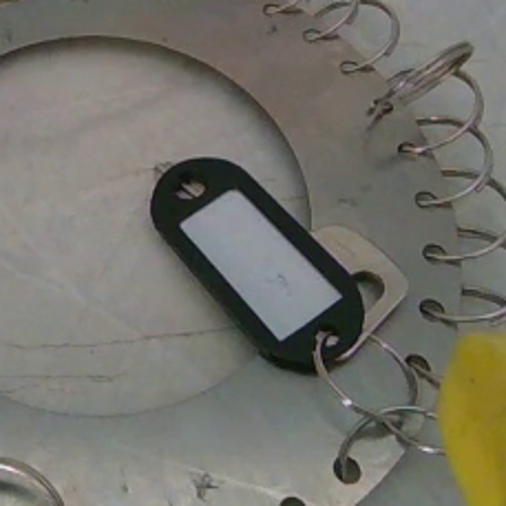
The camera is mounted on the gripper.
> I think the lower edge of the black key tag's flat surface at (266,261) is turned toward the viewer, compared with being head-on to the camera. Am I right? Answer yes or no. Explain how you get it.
Normal (right, down, forward): (0.10, -0.48, -0.87)
Result: yes
